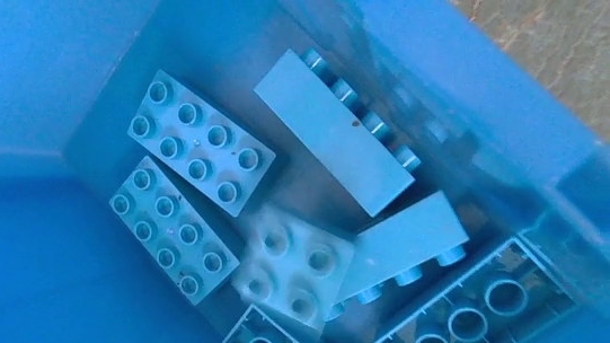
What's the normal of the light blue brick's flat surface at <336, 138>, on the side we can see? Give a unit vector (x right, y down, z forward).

[-0.23, 0.01, -0.97]

